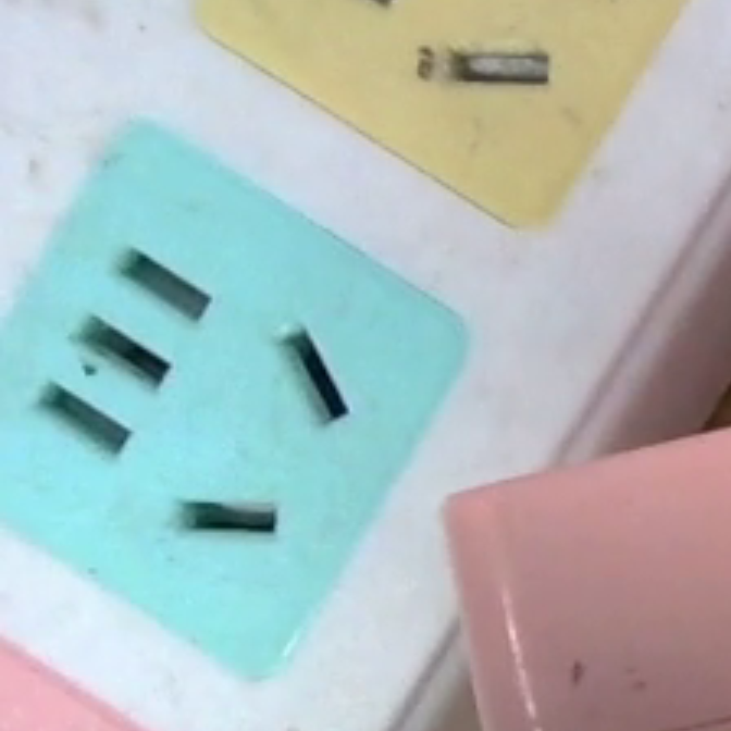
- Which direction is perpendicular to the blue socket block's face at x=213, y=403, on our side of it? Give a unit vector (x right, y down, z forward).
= [-0.49, 0.03, -0.87]
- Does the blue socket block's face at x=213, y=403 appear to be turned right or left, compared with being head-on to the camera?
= Left
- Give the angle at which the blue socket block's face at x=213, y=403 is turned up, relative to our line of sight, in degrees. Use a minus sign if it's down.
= -4
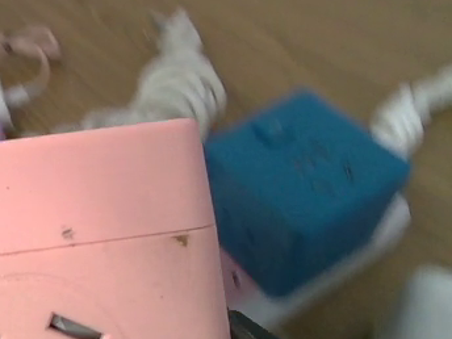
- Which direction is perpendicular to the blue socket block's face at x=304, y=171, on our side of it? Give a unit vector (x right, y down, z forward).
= [0.07, -0.62, -0.78]
